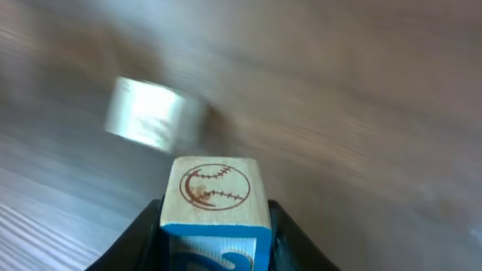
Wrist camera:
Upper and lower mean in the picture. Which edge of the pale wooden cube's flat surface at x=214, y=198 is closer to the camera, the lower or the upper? Lower
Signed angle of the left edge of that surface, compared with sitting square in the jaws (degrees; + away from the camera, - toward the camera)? 1
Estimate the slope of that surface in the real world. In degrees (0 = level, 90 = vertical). 67 deg
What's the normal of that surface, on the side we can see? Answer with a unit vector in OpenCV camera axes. x=0.03, y=-0.88, z=-0.47
